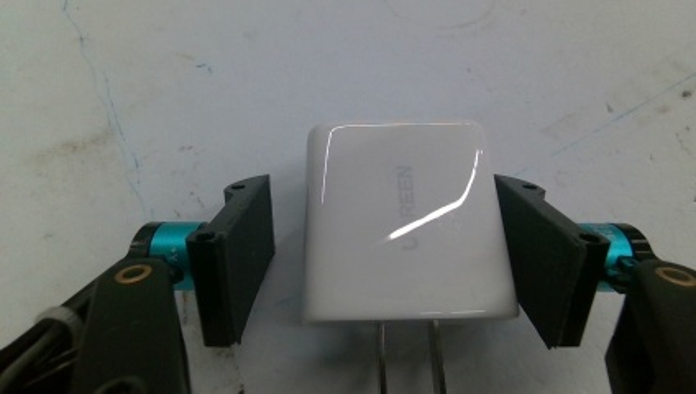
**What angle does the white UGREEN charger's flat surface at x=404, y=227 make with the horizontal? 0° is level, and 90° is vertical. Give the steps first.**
Normal (right, down, forward): (0.02, -0.36, -0.93)
Up: (0.00, -0.39, -0.92)
Result: 2°

